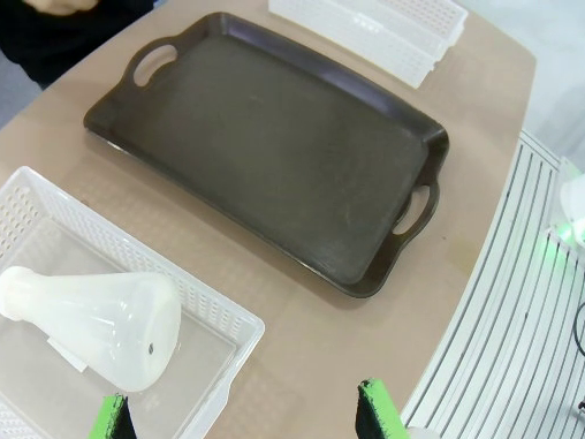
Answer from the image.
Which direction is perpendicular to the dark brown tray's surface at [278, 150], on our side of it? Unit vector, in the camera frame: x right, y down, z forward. [0.18, -0.45, -0.87]
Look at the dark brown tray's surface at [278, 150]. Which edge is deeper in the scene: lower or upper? The upper edge.
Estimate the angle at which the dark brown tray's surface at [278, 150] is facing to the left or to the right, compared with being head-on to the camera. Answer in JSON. {"direction": "right", "degrees": 10}
